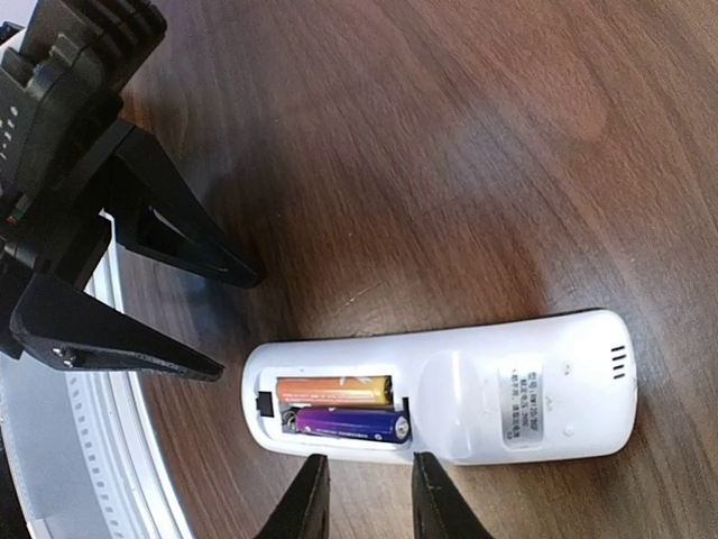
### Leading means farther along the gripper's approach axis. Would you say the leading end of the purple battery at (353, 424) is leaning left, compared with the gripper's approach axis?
Yes.

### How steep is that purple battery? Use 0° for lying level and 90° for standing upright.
4°.

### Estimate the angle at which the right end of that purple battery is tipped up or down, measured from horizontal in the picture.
Down by 5°.

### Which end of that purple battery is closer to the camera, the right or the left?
Right.

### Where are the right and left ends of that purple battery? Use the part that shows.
(410, 428) and (296, 418)

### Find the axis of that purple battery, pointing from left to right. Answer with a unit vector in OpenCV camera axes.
x=0.87, y=-0.13, z=-0.48

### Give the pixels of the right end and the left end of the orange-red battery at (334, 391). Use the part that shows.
(392, 392) and (277, 389)

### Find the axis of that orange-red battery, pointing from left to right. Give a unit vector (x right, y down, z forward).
x=0.90, y=-0.13, z=-0.42

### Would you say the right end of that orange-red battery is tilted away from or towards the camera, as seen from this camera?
Towards.

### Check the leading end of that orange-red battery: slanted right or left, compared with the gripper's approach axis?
Left.

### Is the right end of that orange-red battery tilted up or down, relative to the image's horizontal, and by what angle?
Down by 1°.

